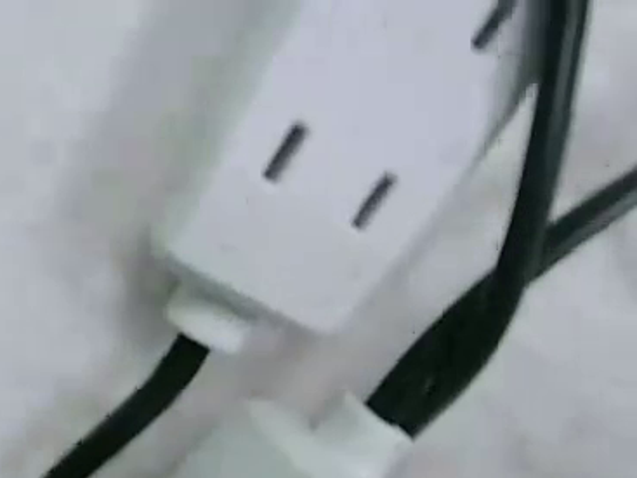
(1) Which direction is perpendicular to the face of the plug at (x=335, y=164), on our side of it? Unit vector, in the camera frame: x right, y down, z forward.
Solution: x=0.31, y=0.34, z=-0.89
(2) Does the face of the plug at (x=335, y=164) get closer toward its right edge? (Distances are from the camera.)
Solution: no
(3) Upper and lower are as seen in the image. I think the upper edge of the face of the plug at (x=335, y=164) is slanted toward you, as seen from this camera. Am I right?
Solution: yes
